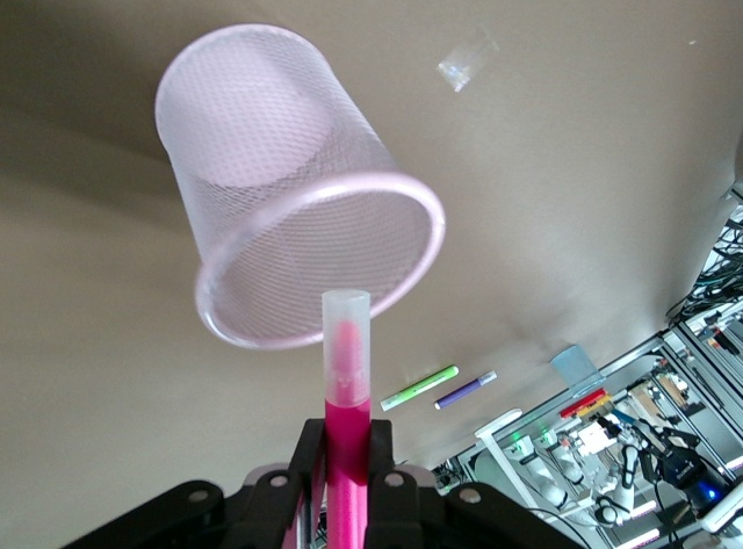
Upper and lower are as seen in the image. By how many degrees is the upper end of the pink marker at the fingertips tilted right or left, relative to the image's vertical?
0°

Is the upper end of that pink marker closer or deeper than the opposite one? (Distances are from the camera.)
Closer

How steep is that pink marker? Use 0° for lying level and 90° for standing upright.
43°

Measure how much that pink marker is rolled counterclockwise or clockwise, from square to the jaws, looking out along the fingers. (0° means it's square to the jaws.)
Clockwise by 2°

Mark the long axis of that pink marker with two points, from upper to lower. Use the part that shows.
column 348, row 290 and column 348, row 548

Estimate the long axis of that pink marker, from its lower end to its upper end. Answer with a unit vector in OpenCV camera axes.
[0.01, -0.99, -0.15]

